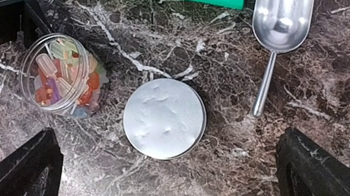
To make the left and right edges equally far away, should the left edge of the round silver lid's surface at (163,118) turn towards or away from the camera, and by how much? Turn it 14 degrees towards the camera
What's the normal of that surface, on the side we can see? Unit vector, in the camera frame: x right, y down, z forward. (-0.19, -0.19, -0.96)
